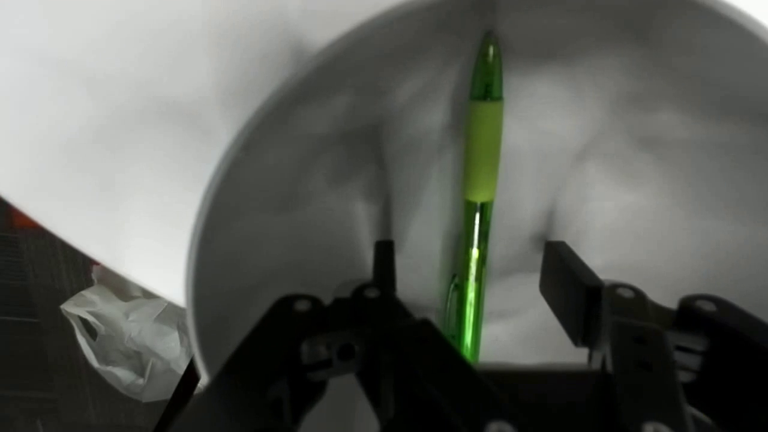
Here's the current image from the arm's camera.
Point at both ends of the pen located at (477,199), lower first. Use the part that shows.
(461,360) and (493,31)

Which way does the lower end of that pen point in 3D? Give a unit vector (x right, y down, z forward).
[-0.01, 0.92, 0.40]

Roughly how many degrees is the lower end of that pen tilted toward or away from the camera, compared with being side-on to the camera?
24 degrees away from the camera

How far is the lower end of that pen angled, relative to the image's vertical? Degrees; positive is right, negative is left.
-6

